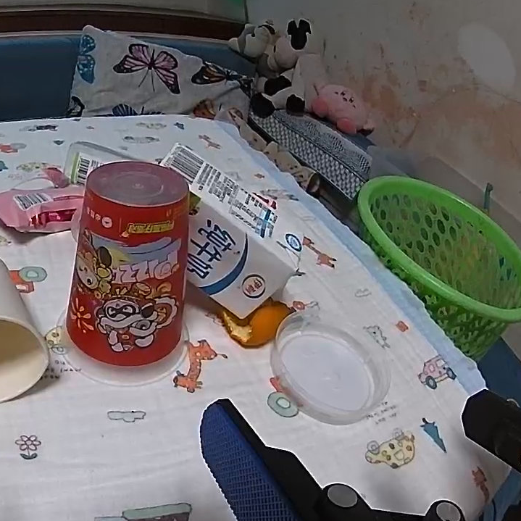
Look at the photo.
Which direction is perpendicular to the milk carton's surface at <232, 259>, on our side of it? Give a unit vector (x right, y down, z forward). (-0.21, 0.61, -0.77)
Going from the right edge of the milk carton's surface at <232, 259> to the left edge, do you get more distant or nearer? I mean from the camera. More distant
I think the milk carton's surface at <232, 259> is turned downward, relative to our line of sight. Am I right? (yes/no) Yes
